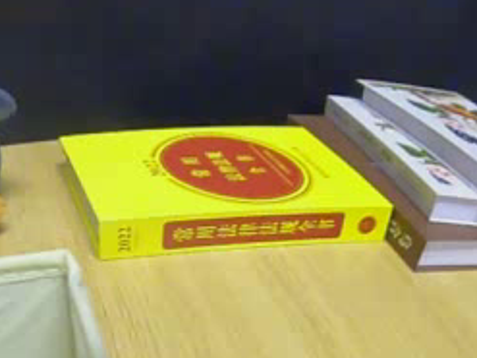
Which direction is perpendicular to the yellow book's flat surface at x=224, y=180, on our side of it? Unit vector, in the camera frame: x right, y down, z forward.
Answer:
x=0.11, y=-0.89, z=-0.44
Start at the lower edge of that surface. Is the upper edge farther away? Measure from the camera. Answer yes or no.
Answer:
yes
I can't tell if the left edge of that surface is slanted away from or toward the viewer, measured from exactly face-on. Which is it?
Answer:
toward
